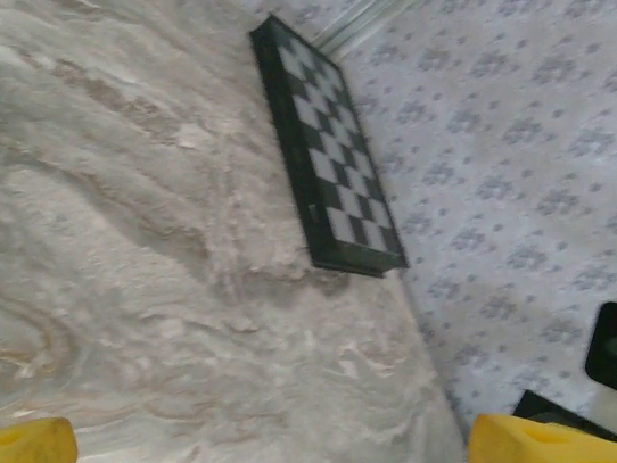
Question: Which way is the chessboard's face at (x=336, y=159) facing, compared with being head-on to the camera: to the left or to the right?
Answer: to the right

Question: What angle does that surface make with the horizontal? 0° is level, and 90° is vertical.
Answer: 0°

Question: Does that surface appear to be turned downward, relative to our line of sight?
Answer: no

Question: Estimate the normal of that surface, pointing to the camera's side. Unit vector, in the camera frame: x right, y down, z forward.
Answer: (0.77, -0.41, -0.49)

